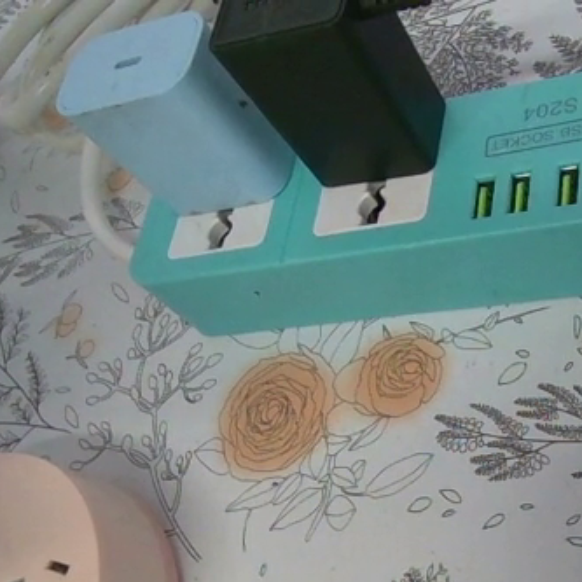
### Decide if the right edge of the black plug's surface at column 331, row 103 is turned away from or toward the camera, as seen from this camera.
toward

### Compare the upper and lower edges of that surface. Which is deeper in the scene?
lower

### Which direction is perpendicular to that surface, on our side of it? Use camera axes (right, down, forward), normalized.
x=-0.20, y=0.85, z=-0.49

